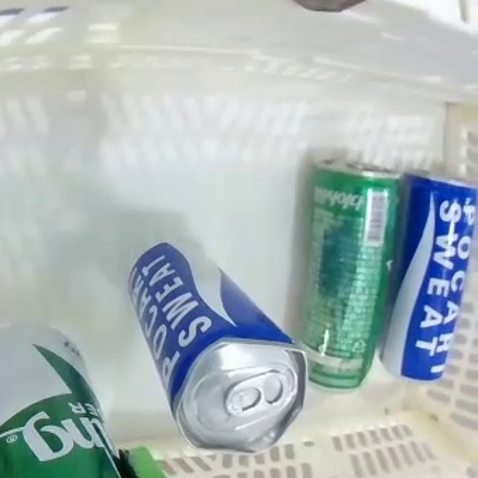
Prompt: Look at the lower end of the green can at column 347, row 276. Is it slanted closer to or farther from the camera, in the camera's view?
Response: farther

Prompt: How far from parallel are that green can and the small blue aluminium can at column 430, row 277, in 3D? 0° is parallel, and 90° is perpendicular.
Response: 3 degrees

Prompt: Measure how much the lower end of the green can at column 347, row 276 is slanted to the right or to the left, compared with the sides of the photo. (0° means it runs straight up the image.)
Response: left by 6 degrees

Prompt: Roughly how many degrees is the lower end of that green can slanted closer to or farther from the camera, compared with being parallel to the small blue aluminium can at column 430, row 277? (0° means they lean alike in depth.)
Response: farther by 2 degrees

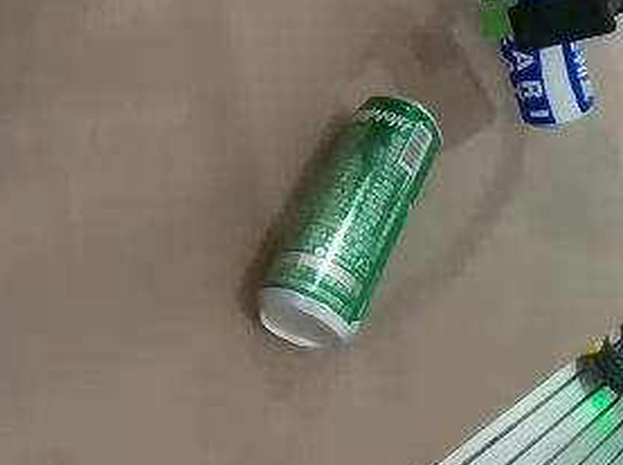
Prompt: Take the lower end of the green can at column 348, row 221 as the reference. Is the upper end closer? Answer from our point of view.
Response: no

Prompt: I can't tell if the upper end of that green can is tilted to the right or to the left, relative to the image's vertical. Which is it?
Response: right

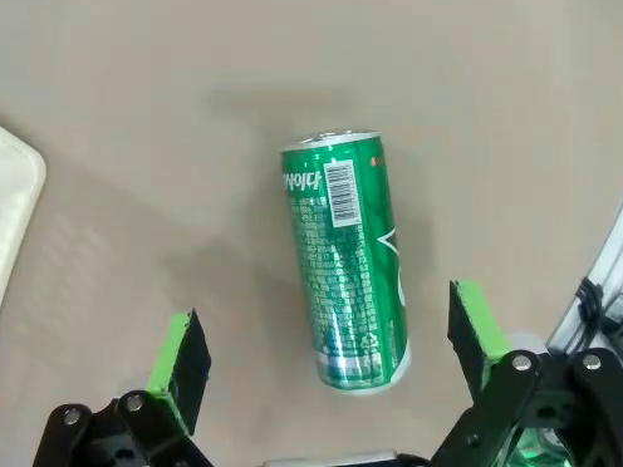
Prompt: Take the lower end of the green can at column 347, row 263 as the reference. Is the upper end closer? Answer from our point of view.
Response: yes

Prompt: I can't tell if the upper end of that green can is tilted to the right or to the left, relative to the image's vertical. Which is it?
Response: left

